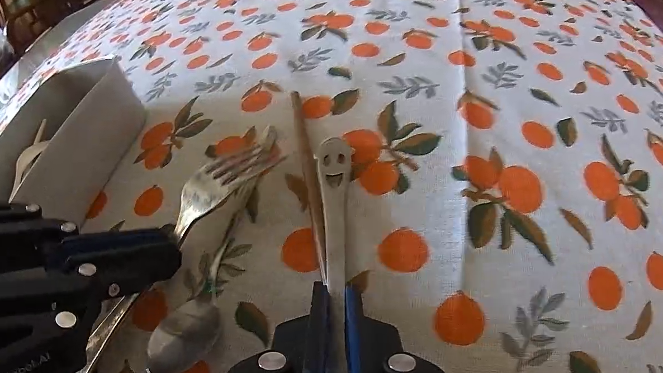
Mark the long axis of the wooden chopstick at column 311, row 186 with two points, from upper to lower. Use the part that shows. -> column 296, row 90 and column 327, row 281
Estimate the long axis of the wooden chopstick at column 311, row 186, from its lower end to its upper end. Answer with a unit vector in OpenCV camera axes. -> (-0.16, -0.77, 0.62)
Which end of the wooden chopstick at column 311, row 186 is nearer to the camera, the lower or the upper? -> lower
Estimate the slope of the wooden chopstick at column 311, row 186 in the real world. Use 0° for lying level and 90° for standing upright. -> 0°
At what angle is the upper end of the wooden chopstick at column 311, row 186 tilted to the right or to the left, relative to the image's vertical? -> 9° left
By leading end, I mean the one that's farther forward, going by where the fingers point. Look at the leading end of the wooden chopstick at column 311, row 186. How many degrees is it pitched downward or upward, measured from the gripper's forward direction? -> 40° up
